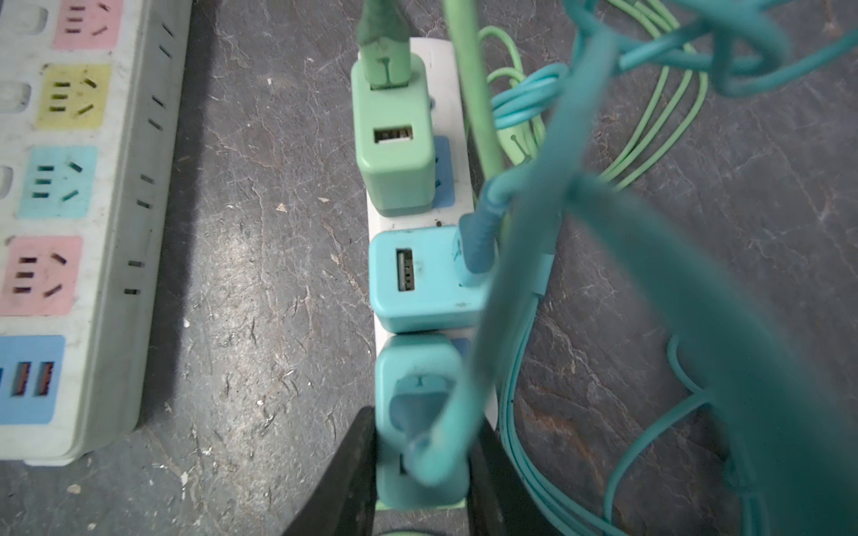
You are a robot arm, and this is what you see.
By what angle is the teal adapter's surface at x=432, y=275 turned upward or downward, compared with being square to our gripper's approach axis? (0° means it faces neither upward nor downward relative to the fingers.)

43 degrees upward

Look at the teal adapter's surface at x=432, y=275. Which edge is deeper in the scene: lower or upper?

the upper edge

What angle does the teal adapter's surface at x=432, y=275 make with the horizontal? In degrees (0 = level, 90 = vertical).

7 degrees

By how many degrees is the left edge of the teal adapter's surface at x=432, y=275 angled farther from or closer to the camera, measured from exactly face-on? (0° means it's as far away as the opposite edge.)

1 degree farther from the camera

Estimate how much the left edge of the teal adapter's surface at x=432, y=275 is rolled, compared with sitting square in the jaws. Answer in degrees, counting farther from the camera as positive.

3

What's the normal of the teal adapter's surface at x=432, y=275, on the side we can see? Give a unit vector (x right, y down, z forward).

(-0.02, -0.25, -0.97)

